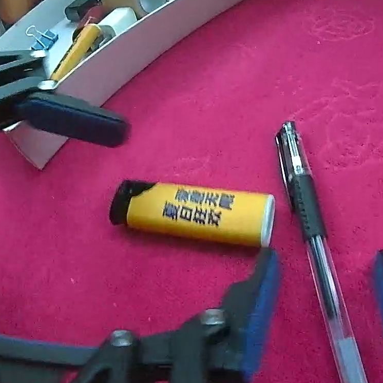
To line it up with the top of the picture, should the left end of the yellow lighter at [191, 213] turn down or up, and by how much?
Turn it 8° down.
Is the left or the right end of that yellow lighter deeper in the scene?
Left.
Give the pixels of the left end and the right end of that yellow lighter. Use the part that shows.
[111, 200] and [273, 223]
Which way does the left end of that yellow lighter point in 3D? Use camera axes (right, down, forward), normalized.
(-0.89, -0.10, 0.44)
